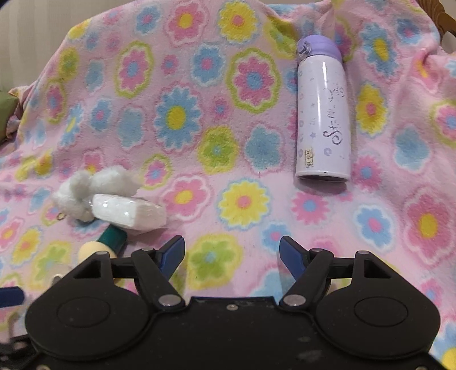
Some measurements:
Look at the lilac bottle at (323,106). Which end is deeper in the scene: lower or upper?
upper
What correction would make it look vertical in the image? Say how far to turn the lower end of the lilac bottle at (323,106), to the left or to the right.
turn it left by 2°
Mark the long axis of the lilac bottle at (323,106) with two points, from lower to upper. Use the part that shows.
(322,179) and (317,34)
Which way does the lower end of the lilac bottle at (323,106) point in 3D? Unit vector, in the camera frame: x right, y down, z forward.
(-0.12, 0.99, -0.08)
